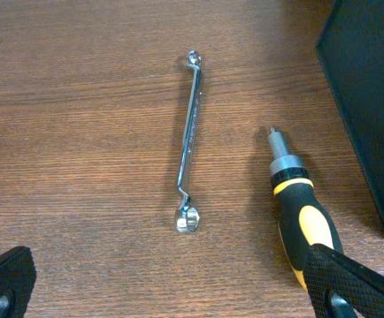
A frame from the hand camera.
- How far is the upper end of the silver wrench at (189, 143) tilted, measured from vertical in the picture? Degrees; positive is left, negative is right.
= -6
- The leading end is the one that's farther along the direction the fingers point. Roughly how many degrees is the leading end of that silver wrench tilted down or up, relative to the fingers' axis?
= 37 degrees up
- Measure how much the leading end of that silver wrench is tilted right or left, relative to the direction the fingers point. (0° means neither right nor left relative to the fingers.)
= 8 degrees right
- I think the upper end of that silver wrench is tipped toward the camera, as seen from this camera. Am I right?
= Nope
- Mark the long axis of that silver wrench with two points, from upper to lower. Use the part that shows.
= (199, 51) and (180, 232)
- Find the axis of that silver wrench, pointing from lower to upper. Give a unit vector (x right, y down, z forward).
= (0.09, -0.88, 0.46)
